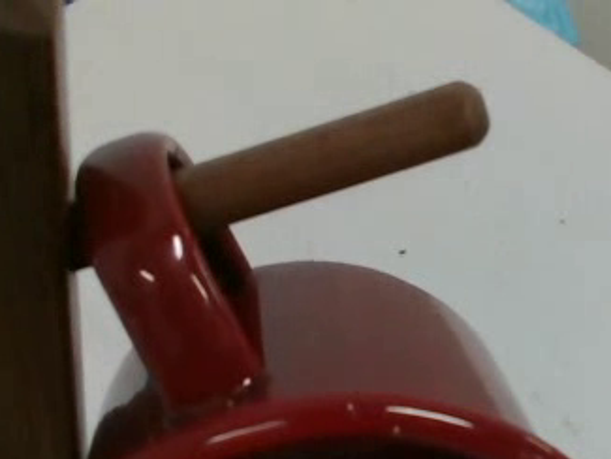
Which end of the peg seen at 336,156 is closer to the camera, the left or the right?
The right end
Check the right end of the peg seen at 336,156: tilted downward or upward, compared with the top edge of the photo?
Upward
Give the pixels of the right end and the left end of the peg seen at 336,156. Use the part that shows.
486,107 and 184,205
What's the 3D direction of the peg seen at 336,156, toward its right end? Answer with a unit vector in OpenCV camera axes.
x=0.91, y=-0.29, z=-0.31
